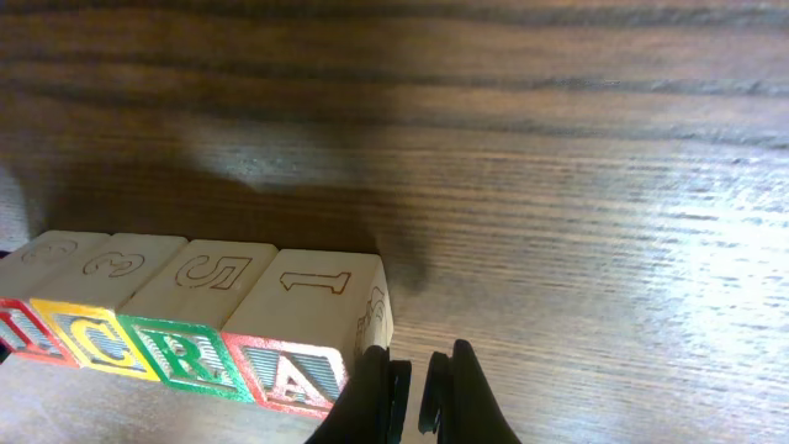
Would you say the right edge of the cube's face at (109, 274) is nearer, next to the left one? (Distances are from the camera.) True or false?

true

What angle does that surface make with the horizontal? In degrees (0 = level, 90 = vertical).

90 degrees

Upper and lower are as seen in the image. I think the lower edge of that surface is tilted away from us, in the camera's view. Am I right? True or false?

false

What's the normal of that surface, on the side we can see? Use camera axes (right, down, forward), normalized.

(-0.11, -0.82, -0.56)

